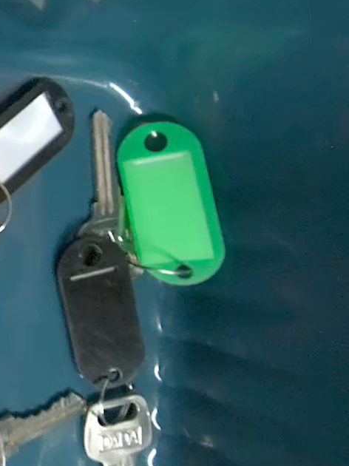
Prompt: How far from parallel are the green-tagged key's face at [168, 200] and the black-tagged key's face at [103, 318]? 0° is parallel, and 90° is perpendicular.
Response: 20 degrees.

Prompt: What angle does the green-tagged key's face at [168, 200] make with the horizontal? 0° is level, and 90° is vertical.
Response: 30 degrees.

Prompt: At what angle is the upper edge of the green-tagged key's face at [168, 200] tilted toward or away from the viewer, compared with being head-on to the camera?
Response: 0 degrees.

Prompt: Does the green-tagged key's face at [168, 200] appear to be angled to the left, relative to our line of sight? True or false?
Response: False.

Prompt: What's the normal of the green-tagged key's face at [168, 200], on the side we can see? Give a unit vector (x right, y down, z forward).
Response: [0.37, 0.05, -0.93]

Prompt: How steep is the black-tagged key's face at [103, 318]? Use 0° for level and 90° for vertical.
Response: 11 degrees.

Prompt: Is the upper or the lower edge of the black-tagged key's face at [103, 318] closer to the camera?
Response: Upper.

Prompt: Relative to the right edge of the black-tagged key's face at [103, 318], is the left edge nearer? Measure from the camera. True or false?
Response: True.

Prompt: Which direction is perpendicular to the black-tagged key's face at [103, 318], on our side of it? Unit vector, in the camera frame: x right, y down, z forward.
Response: [0.64, 0.17, -0.75]

